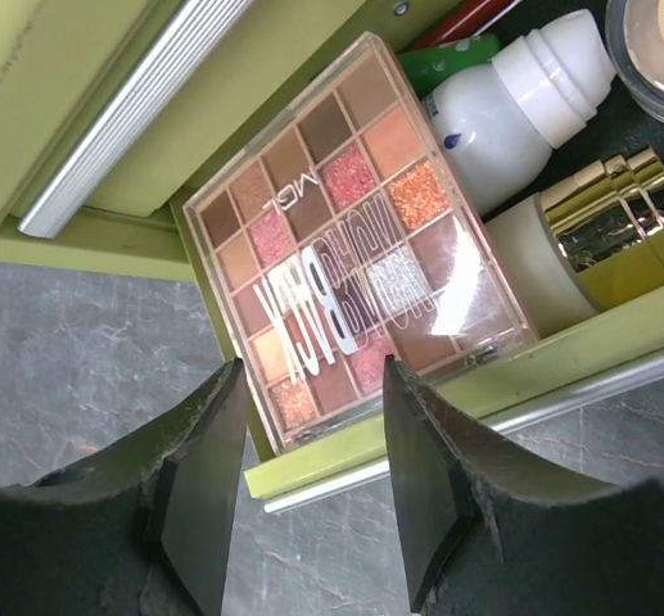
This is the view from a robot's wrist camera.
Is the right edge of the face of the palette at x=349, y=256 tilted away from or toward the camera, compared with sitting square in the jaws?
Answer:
toward
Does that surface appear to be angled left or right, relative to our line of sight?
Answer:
left
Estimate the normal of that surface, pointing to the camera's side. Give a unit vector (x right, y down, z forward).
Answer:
[-0.57, 0.03, -0.82]
